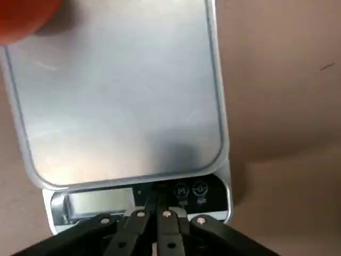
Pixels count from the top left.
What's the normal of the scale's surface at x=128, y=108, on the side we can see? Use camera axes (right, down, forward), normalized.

[-0.04, 0.10, -0.99]

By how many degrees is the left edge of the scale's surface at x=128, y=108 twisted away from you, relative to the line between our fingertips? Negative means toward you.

1

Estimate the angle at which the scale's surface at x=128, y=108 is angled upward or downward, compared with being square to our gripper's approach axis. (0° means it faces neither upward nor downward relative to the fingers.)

Up by 1°

